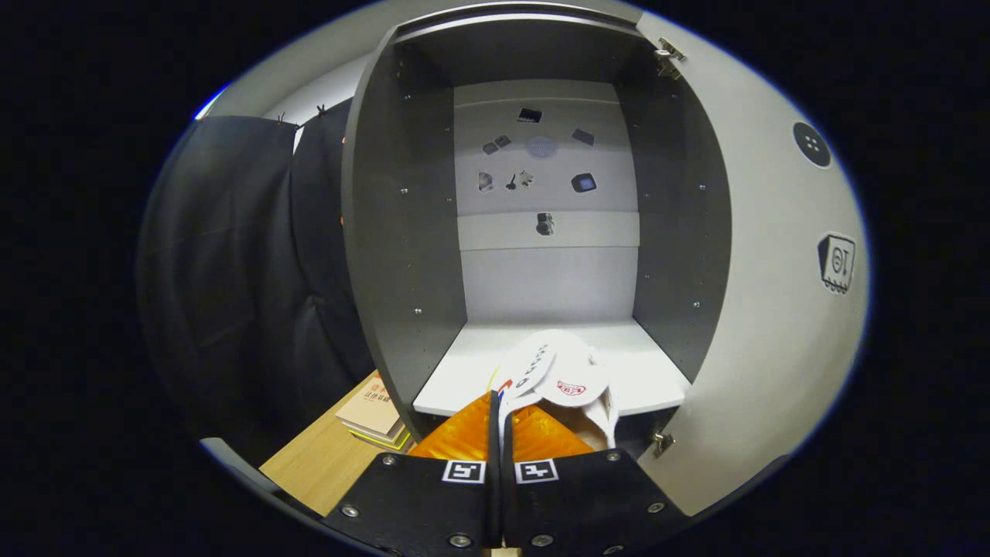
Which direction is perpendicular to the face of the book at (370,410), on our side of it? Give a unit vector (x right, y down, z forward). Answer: x=-0.08, y=-0.97, z=-0.23
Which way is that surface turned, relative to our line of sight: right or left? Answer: Left
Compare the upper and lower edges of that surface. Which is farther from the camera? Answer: The upper edge
